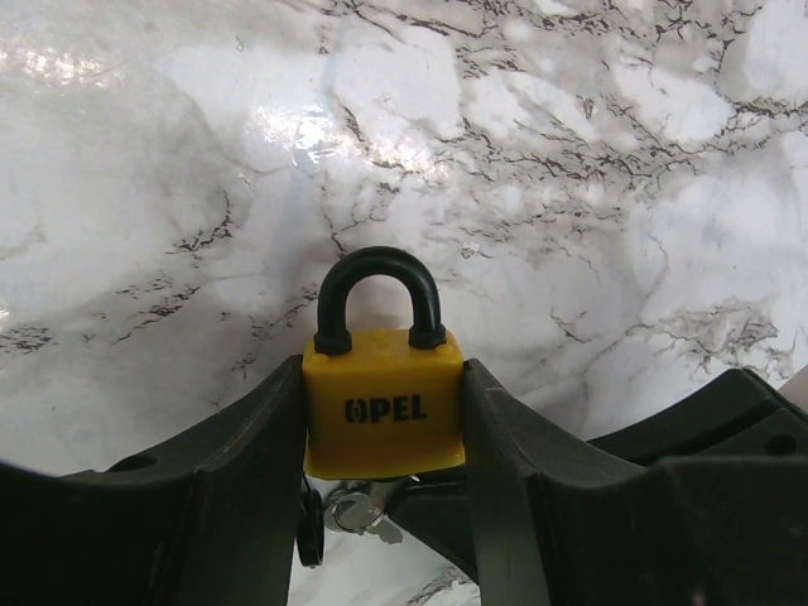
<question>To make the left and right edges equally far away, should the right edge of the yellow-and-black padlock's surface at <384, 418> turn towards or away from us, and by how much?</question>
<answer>Turn it 6 degrees towards us.</answer>
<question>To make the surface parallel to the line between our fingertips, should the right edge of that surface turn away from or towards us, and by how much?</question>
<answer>Turn it 8 degrees towards us.</answer>
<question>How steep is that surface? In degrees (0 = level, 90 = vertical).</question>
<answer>20 degrees.</answer>
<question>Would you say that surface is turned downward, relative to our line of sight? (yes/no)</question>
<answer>Yes.</answer>
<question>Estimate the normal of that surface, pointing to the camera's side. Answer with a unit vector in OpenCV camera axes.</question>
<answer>(0.12, 0.30, -0.94)</answer>
